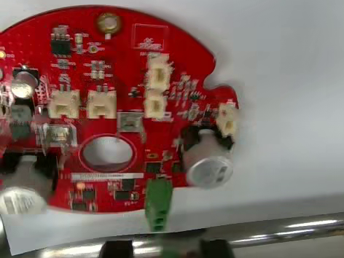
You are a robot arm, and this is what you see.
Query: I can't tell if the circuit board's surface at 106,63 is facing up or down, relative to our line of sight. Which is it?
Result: Down.
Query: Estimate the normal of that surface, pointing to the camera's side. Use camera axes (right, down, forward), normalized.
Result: x=0.08, y=0.63, z=-0.77
